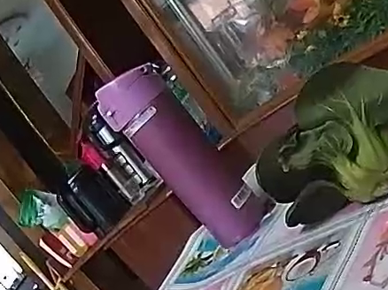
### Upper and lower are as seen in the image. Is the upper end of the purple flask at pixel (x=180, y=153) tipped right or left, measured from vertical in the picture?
Left.

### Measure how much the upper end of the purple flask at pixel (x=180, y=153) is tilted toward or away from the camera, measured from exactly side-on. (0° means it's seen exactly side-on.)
4° toward.

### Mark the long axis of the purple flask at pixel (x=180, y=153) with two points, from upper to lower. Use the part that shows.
(x=115, y=72) and (x=249, y=234)

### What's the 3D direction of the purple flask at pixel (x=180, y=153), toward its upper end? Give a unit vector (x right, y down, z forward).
[-0.65, -0.76, -0.07]

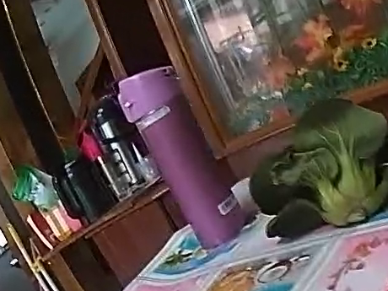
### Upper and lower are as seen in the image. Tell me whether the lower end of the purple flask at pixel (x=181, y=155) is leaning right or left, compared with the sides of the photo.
Right.

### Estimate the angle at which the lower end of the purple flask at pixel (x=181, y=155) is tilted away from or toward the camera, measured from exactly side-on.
4° away.

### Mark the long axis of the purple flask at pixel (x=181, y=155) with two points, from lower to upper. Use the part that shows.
(x=227, y=242) and (x=140, y=68)

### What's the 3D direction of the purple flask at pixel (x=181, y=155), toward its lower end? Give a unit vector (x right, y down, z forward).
[0.48, 0.87, 0.06]

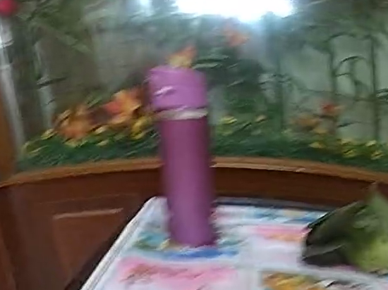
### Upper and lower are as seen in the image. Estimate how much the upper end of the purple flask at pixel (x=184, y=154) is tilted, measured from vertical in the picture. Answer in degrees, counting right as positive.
-6

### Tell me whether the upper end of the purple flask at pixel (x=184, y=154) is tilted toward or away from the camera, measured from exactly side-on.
Toward.

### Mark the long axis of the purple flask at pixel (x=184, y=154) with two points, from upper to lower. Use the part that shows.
(x=173, y=65) and (x=192, y=245)

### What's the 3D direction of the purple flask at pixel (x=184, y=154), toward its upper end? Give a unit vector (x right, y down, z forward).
[-0.06, -0.99, -0.13]

